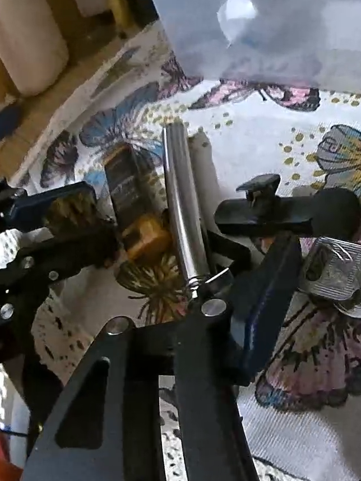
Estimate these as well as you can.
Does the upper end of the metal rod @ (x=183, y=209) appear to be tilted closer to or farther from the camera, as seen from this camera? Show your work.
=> Ends: upper (x=172, y=121); lower (x=203, y=296)
Axis, lower to upper (right, down, forward): [-0.14, -0.80, 0.58]
Result: Farther
